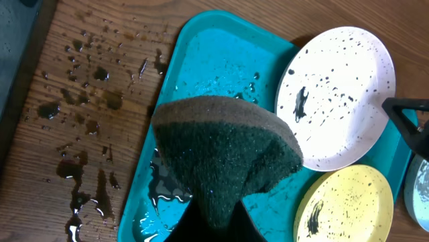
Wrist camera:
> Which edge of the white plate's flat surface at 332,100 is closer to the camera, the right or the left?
Left
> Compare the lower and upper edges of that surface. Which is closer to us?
Upper
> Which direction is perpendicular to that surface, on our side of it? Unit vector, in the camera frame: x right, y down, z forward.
(0.25, 0.23, -0.94)
